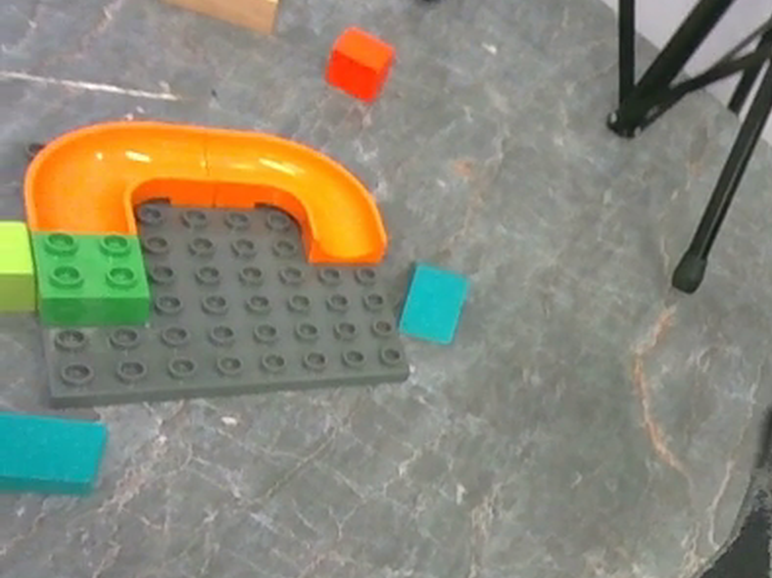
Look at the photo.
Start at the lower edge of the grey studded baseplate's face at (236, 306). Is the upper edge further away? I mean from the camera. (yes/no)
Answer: yes
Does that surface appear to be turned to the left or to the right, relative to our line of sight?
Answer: right
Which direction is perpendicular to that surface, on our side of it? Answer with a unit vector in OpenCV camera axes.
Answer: x=0.23, y=-0.58, z=-0.78
